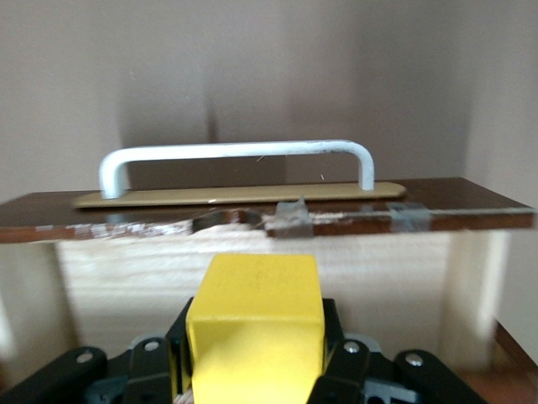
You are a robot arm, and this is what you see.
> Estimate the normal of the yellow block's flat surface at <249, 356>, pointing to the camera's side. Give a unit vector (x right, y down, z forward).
[-0.06, 0.30, -0.95]
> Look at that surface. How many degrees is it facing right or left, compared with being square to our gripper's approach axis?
2 deg left
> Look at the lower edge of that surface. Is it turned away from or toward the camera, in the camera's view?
away
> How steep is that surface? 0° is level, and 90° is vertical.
2 deg
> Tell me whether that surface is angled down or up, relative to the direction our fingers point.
down
